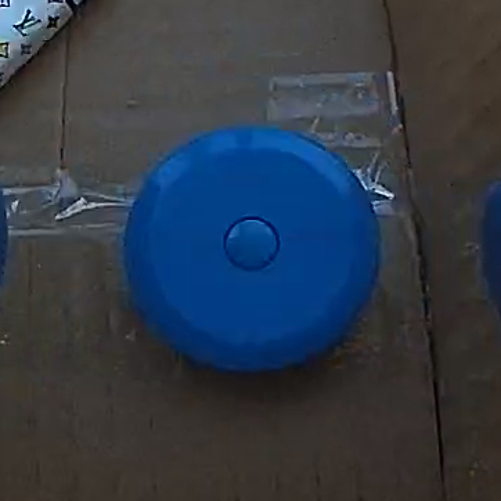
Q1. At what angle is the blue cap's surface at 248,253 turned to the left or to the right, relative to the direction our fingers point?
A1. 3° to the left

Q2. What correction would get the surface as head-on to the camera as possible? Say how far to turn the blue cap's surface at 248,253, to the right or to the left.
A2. Turn it 2° to the right

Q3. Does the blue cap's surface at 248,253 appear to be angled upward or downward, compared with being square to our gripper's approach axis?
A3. Upward

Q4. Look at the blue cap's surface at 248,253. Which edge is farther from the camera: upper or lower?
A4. The upper edge

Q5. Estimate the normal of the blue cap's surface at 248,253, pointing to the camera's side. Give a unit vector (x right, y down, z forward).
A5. [-0.02, -0.16, -0.99]

